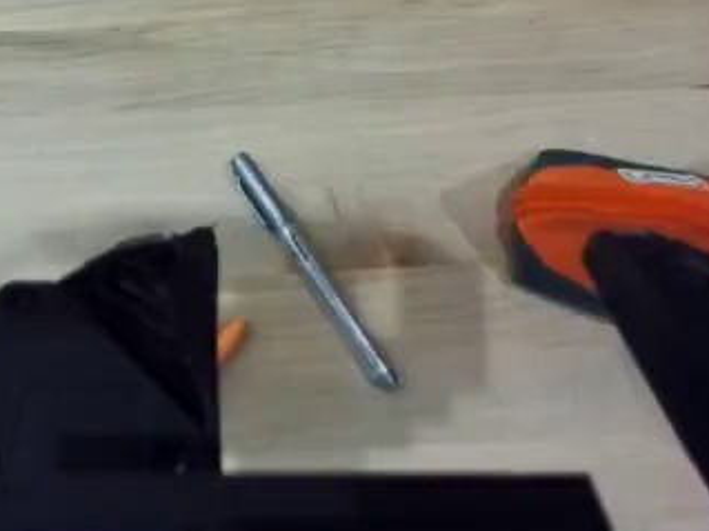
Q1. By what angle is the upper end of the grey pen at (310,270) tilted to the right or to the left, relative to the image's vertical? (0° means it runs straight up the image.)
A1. To the left by 34 degrees.

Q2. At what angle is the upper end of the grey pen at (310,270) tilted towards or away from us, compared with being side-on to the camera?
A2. Towards us by 4 degrees.

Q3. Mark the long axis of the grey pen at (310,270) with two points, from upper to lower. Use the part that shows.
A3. (234,156) and (390,390)

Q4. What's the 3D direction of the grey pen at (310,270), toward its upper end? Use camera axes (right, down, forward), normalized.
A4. [-0.55, -0.83, -0.10]

